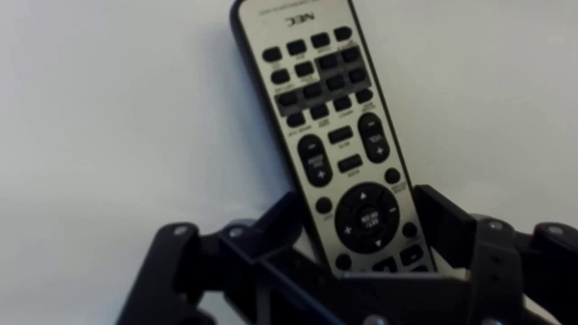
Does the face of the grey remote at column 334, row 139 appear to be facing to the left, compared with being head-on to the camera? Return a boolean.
False
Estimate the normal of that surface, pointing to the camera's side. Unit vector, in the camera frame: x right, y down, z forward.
x=0.19, y=0.02, z=-0.98
